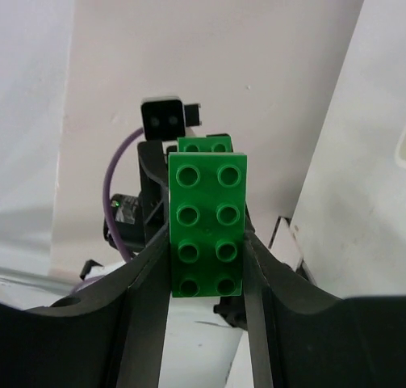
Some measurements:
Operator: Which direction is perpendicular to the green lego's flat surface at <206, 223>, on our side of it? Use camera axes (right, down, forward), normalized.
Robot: x=0.02, y=0.14, z=-0.99
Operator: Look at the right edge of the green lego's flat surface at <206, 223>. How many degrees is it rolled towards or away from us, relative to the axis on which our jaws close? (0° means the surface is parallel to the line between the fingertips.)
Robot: 4 degrees away.
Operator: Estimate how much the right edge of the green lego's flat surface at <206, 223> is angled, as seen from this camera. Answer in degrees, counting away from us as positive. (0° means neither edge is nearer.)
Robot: 2
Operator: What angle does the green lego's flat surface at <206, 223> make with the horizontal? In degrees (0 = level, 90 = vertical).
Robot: 89 degrees.
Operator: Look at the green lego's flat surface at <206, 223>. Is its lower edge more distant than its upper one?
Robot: Yes.
